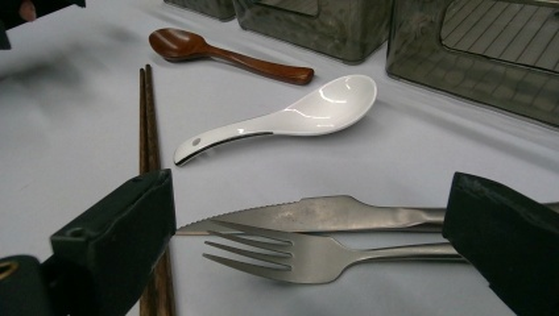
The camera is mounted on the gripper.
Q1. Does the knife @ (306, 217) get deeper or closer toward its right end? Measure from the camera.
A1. closer

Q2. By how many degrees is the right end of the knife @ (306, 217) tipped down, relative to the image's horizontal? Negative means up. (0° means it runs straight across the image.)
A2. -1

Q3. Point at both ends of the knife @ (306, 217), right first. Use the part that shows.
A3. (445, 214) and (176, 220)

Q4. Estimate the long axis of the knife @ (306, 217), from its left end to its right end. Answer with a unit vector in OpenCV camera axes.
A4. (0.98, -0.06, -0.20)

